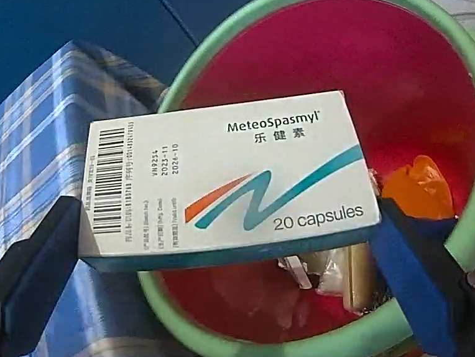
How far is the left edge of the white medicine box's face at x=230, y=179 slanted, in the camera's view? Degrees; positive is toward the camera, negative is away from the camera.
-4
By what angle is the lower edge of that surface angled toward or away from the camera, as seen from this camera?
27 degrees toward
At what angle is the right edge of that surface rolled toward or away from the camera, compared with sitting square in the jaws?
4 degrees toward
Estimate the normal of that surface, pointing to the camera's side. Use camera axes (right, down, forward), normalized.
x=-0.05, y=-0.45, z=-0.89
